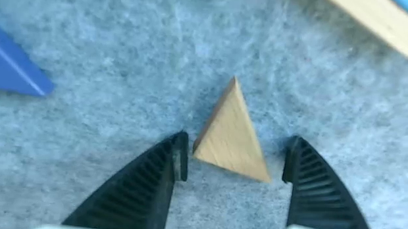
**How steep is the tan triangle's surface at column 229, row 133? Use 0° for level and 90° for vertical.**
11 degrees

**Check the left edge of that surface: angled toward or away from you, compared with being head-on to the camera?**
toward

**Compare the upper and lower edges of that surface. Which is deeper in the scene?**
lower

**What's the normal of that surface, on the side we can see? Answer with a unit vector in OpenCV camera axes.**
[0.09, 0.39, -0.92]

